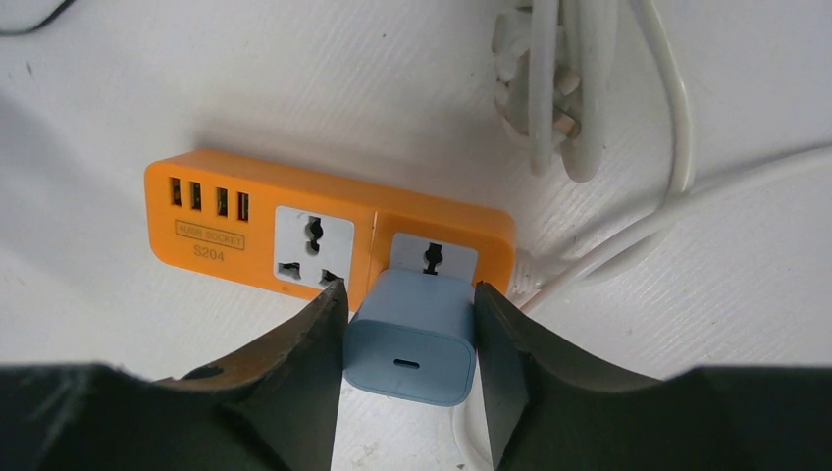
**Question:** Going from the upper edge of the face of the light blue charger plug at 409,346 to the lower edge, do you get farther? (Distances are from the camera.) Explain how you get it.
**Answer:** Normal (right, down, forward): x=-0.12, y=0.22, z=-0.97
Result: Yes.

